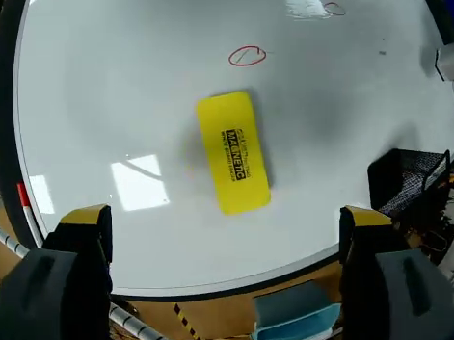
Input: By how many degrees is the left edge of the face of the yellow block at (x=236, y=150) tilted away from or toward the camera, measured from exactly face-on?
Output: Toward by 7°.
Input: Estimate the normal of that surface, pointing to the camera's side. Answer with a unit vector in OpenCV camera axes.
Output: (0.07, 0.19, -0.98)
